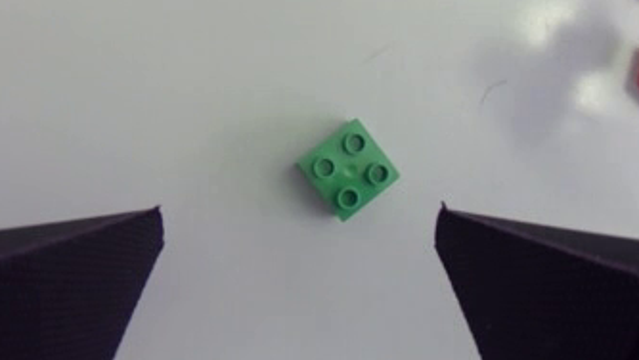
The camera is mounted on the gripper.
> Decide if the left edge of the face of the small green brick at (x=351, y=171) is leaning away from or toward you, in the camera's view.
Toward.
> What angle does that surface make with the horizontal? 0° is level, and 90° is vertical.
2 deg.
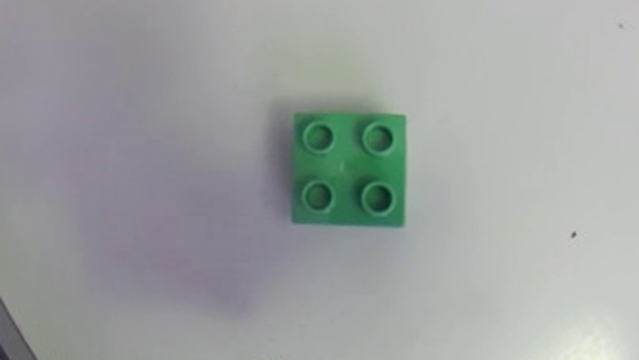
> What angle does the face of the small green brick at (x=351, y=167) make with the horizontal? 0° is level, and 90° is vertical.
1 deg.
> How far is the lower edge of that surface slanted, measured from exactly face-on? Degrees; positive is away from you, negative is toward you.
-5
